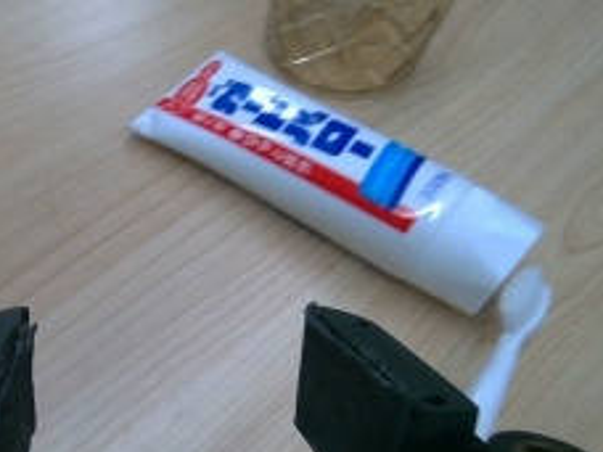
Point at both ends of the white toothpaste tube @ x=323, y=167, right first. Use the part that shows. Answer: x=508, y=272 and x=156, y=74
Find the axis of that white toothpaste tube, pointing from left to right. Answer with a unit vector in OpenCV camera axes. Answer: (0.80, 0.53, -0.28)
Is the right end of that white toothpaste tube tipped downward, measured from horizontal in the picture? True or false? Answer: True
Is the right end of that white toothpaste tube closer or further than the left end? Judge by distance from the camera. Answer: Closer
